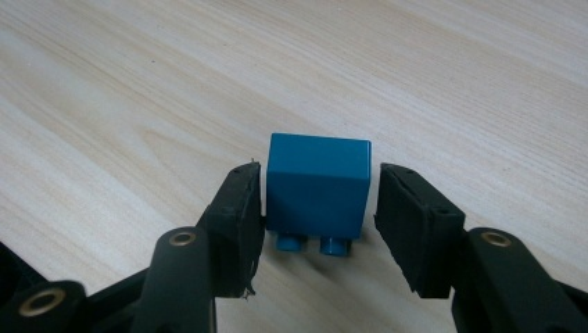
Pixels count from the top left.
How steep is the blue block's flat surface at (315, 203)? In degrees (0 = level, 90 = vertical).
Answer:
40°
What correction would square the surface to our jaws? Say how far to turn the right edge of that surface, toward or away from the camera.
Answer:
turn it 5° away from the camera
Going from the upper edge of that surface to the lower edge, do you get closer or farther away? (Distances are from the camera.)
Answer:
farther away
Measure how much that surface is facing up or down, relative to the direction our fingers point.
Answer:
2° down
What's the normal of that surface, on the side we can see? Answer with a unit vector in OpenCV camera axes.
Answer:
[-0.07, 0.35, -0.93]
